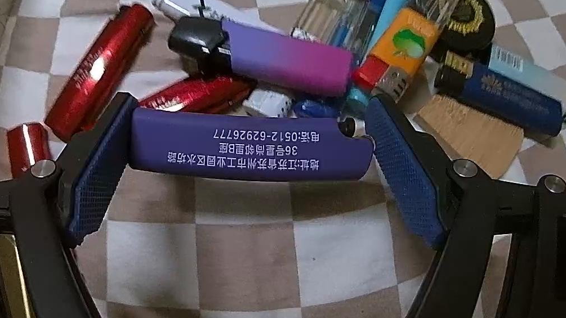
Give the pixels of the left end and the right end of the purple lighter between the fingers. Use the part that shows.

x=129, y=138 and x=374, y=150

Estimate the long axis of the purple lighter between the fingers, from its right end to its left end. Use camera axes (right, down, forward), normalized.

x=-1.00, y=-0.03, z=-0.07

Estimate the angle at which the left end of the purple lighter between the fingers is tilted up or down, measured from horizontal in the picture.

Up by 3 deg.

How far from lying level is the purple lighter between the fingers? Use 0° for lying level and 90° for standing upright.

2 deg.

